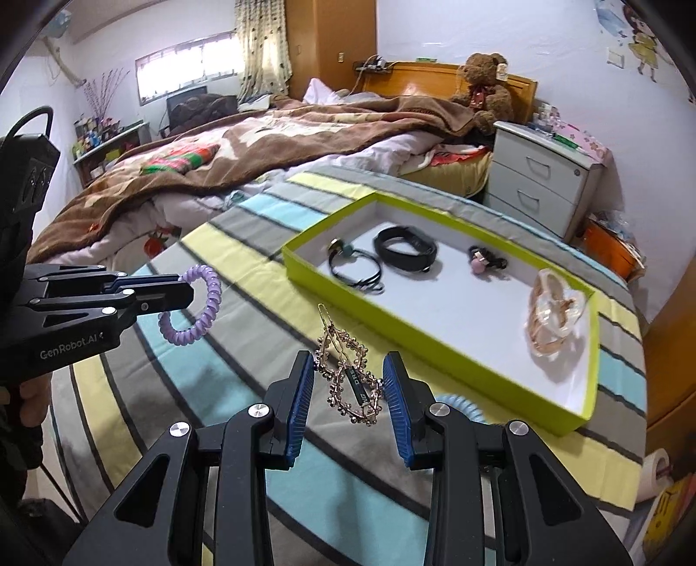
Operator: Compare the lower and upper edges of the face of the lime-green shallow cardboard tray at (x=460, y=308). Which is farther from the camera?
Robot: upper
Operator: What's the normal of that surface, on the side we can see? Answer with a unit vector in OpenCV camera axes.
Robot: [-0.01, -0.72, -0.70]
